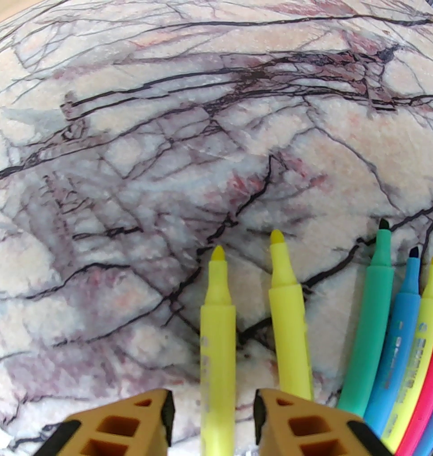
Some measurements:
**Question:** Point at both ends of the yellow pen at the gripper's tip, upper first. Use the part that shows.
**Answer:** x=218, y=246 and x=216, y=455

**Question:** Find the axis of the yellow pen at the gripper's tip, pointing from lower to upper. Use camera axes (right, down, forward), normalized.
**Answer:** x=0.00, y=-0.96, z=0.29

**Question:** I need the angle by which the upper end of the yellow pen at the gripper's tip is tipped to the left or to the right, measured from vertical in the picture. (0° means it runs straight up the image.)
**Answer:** 0°

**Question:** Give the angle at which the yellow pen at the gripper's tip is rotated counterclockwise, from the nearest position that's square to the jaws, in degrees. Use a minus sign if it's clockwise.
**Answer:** -1

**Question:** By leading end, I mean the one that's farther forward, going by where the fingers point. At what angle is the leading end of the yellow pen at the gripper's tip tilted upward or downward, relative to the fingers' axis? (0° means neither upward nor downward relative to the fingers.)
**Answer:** up by 46°

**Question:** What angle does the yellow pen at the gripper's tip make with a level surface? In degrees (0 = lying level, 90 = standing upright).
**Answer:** 3°

